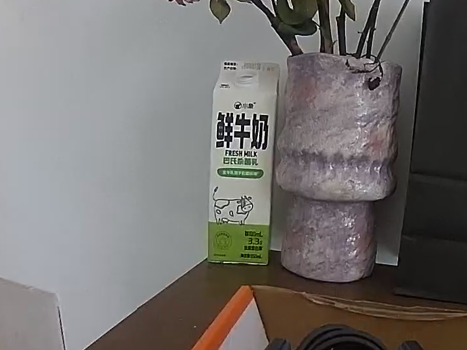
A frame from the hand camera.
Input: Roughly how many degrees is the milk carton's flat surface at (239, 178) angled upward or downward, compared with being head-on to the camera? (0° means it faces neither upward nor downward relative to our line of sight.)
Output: 8° down.
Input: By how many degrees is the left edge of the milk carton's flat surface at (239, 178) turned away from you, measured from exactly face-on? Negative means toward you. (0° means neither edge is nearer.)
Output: 7
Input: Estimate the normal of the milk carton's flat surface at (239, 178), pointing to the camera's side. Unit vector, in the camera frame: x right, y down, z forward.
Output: [-0.14, 0.13, -0.98]
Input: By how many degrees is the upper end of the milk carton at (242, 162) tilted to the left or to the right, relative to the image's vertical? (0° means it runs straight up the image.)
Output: 3° right.
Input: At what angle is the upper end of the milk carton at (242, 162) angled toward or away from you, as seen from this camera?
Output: 6° toward.
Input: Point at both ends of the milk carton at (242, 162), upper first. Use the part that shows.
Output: (248, 61) and (238, 263)
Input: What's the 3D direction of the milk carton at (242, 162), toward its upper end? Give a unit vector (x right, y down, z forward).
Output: [0.04, -0.99, -0.13]
